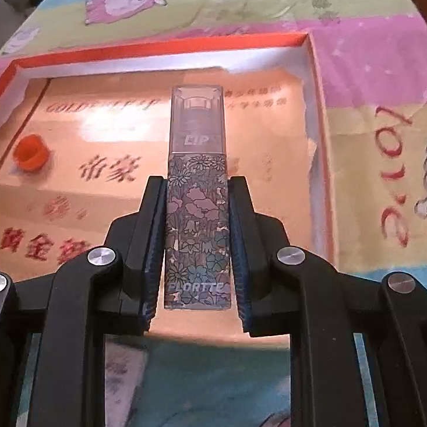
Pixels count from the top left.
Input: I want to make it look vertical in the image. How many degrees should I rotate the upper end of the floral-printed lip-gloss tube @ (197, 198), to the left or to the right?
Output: turn it to the left by 1 deg
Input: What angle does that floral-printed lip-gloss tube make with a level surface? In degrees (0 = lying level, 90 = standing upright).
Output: 14 deg
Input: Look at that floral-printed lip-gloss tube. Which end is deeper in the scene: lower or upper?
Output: the upper end
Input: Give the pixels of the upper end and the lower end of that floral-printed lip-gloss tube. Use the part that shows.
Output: (198, 85) and (196, 311)
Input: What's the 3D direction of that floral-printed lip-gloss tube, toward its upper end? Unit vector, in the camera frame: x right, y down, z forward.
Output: x=-0.01, y=-0.96, z=0.26
